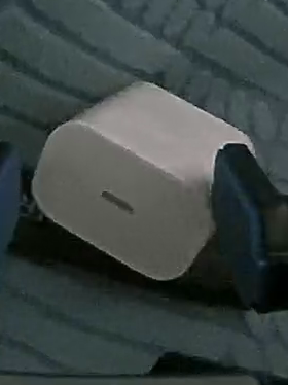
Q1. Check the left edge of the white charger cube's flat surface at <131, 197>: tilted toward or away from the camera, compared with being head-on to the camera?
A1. away

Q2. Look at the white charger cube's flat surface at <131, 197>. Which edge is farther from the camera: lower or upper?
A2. lower

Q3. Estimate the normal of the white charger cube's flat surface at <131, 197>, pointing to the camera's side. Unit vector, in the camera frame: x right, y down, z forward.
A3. (-0.35, 0.38, -0.86)

